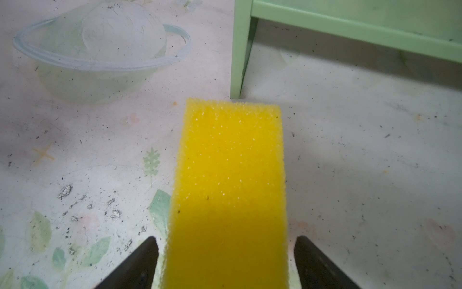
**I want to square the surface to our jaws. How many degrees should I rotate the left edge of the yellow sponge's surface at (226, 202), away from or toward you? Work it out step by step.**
Normal (right, down, forward): (0.04, -0.33, -0.94)
Line between the fingertips: (1.00, 0.00, 0.04)
Result: 0 degrees

